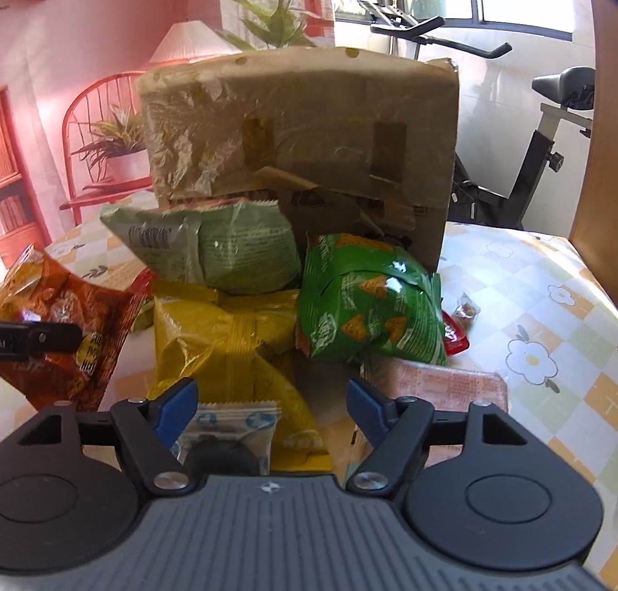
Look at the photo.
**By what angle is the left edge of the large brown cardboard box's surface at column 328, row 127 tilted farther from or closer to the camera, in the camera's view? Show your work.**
Normal (right, down, forward): (-0.16, 0.59, -0.79)
Result: Farther from the camera by 6 degrees

